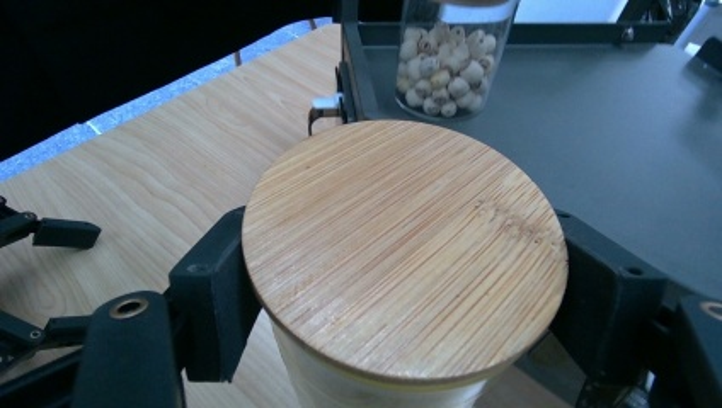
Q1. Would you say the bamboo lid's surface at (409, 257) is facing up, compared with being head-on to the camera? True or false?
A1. true

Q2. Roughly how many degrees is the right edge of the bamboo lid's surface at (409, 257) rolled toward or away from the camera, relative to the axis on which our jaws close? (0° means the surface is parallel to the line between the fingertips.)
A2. 2 deg away

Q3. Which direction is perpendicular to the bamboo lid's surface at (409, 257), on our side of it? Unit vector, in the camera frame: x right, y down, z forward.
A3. [0.04, -0.65, -0.76]

